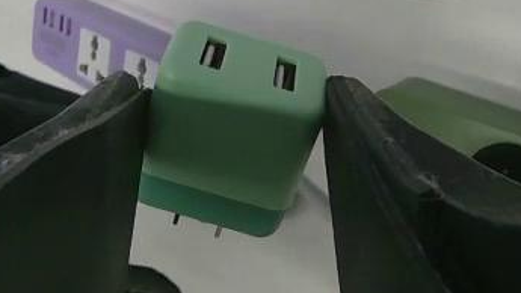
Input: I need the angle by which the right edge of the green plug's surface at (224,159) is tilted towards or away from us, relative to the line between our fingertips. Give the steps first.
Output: Normal (right, down, forward): x=-0.08, y=0.69, z=-0.71
Line between the fingertips: x=1.00, y=0.00, z=0.03
Result: 5° towards
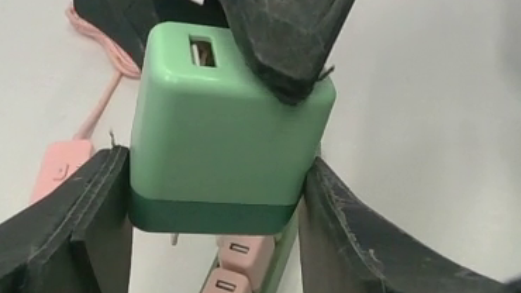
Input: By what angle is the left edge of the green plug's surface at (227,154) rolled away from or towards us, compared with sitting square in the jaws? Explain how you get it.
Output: Normal (right, down, forward): x=0.13, y=0.61, z=-0.78
Line between the fingertips: x=1.00, y=0.01, z=0.02
Result: 7° towards
